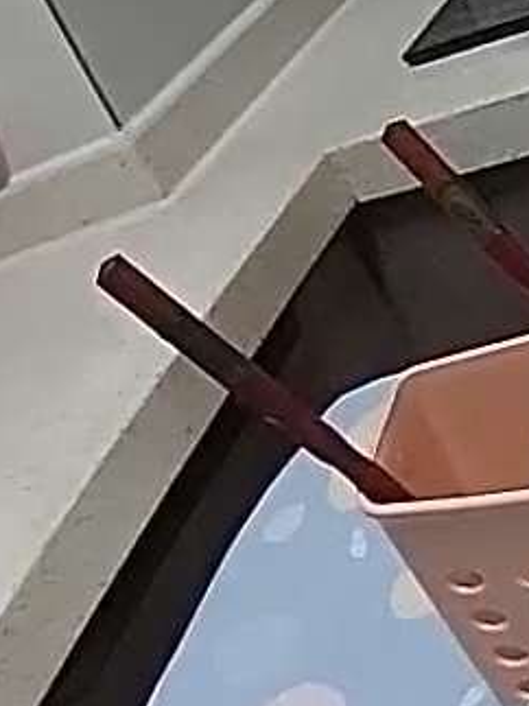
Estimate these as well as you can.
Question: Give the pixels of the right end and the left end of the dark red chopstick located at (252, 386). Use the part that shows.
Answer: (406, 505) and (102, 264)

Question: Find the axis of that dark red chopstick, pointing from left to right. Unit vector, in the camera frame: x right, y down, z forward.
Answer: x=0.76, y=0.60, z=0.25

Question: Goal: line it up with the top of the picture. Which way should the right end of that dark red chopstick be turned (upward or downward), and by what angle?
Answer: turn it up by 38°

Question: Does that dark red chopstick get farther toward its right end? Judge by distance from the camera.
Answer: yes

